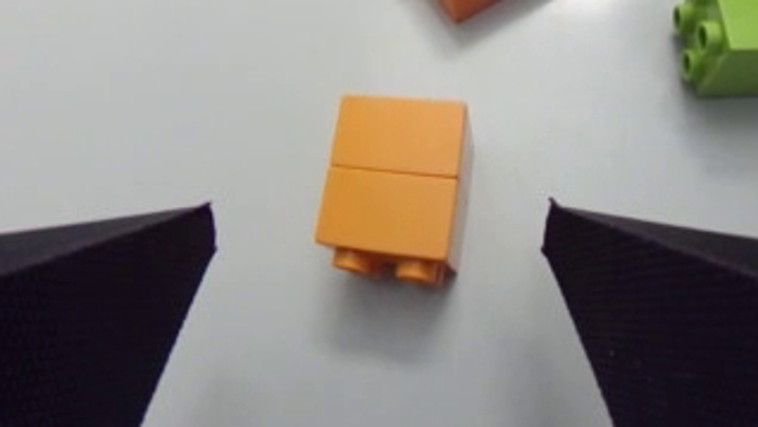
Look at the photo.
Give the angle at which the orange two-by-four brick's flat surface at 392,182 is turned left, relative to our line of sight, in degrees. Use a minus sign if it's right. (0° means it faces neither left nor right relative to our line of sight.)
12
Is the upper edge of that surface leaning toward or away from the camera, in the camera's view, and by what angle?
Away by 15°.
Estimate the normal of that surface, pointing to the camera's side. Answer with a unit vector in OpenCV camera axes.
(-0.22, -0.21, -0.95)
